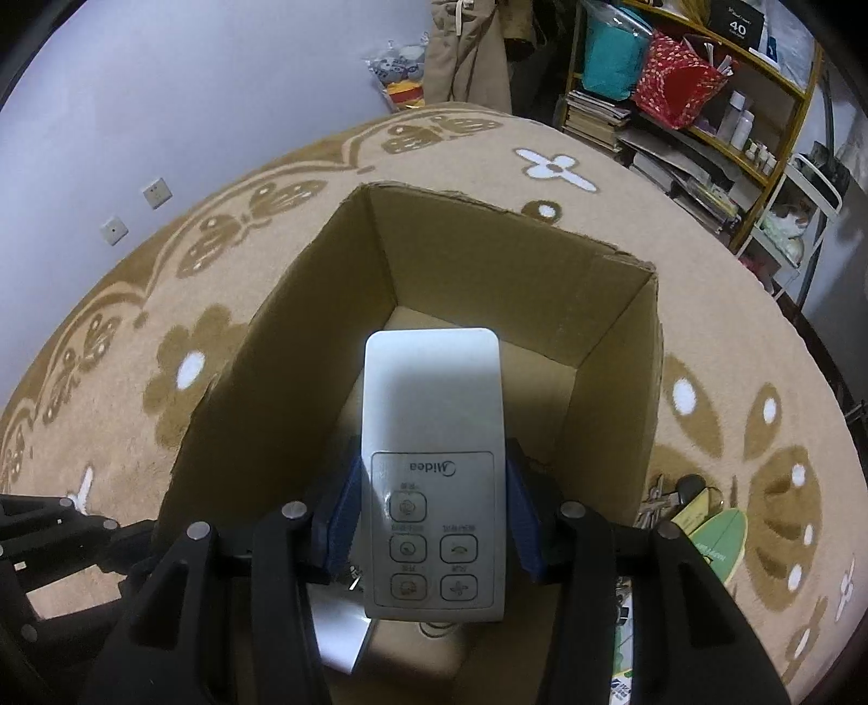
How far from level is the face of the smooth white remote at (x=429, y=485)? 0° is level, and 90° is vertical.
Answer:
9 degrees.
